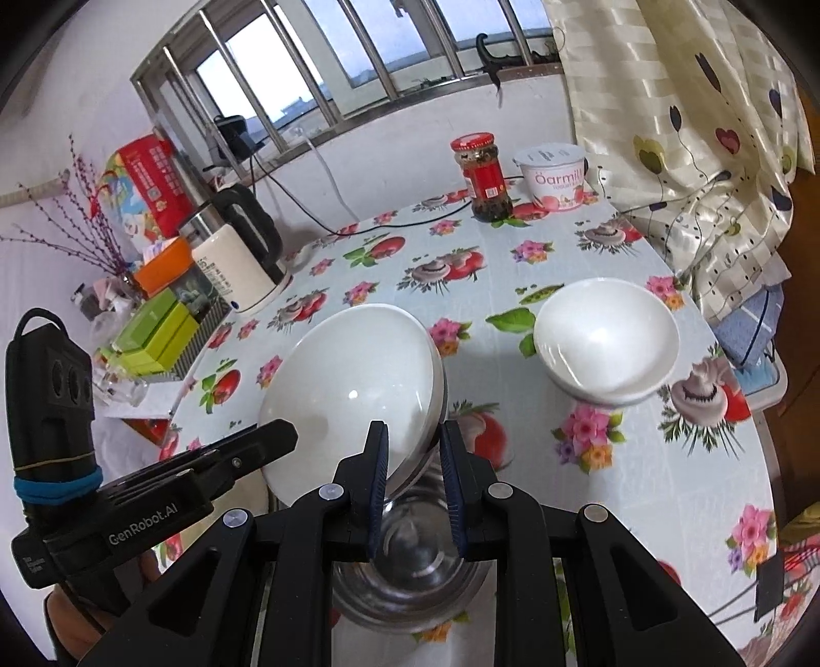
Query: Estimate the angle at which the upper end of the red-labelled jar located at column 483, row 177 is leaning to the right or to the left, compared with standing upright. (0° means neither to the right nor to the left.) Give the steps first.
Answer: Ends: upper column 469, row 134; lower column 496, row 221
Axis, lower to upper (right, down, forward): (-0.37, -0.65, -0.66)
Up: (-0.37, -0.67, -0.65)
Result: 0°
